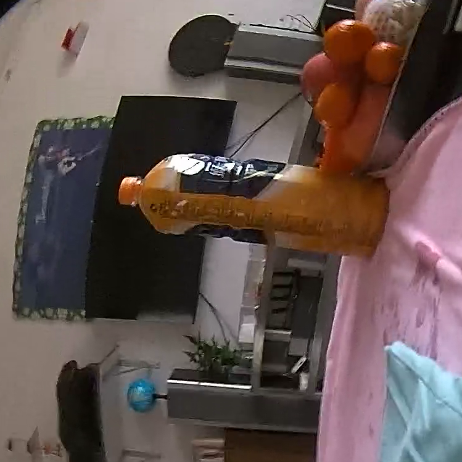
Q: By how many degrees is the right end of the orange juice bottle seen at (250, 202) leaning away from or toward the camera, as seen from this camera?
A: Toward the camera by 5 degrees
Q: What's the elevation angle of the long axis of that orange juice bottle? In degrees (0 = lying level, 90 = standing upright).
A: 89 degrees
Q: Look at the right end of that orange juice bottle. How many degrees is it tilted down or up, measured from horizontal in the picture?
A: Down by 8 degrees
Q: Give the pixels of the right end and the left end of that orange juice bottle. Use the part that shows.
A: (383, 227) and (119, 189)
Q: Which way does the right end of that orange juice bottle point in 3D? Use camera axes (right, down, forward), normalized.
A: (0.98, 0.17, -0.11)
